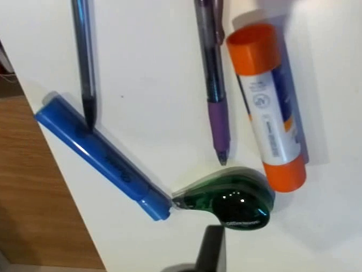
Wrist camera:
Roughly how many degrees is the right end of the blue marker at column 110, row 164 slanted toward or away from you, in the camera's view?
Away by 14 degrees

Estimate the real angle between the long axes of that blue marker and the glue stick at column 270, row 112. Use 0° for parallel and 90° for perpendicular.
22 degrees

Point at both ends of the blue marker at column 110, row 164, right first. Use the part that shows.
column 168, row 216 and column 43, row 106

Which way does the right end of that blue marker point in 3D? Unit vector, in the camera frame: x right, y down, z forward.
(0.66, 0.69, 0.30)

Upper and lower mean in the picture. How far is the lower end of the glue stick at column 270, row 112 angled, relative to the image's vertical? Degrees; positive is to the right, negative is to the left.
15

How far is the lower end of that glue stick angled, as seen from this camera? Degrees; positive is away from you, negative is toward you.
32

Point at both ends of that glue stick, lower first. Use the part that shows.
column 290, row 191 and column 247, row 26

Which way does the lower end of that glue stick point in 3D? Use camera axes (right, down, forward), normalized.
(0.35, 0.80, 0.49)

